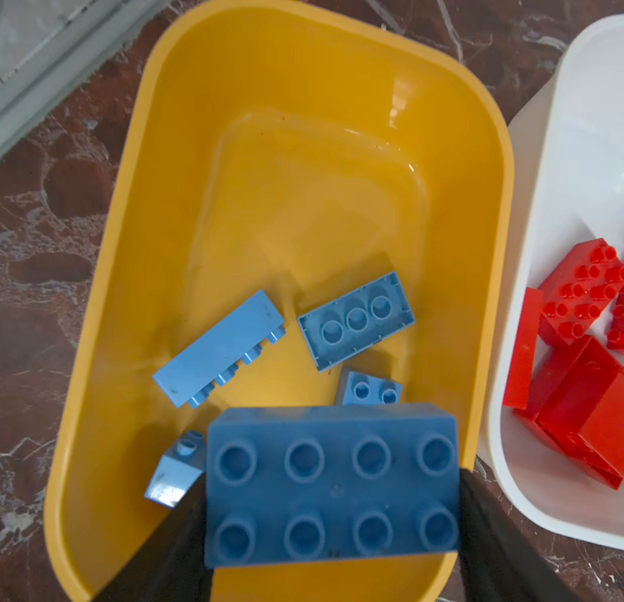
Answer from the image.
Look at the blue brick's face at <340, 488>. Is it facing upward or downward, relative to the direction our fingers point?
Up.
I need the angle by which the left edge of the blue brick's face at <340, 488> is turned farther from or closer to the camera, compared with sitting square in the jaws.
Closer by 5°.
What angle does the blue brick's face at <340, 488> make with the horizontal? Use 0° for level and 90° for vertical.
7°.
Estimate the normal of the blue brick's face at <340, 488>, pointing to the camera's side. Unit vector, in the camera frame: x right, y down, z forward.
[0.02, -0.16, -0.99]
